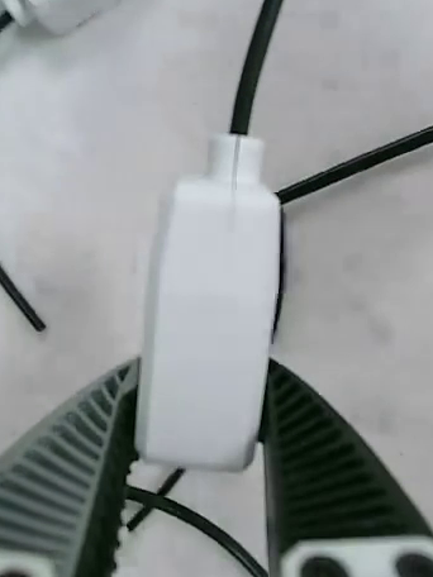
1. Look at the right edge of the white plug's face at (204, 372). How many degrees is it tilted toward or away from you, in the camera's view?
2° away from me
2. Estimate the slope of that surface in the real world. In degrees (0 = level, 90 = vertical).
14°
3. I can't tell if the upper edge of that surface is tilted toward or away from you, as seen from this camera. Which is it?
toward me
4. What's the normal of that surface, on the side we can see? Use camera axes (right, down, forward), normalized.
[0.05, 0.14, -0.99]
